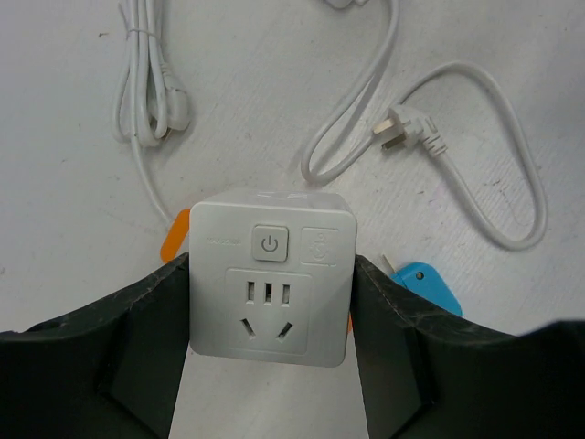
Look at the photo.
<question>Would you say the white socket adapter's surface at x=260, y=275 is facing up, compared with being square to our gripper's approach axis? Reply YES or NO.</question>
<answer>YES</answer>
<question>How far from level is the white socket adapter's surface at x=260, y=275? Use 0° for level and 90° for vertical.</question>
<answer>12°</answer>
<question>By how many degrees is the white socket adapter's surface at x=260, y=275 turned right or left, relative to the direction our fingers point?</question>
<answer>left by 6°</answer>
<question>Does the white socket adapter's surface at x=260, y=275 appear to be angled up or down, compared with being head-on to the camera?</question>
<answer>down</answer>
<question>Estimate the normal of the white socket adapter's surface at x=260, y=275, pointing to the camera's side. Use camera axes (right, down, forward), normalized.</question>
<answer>(-0.07, 0.12, -0.99)</answer>
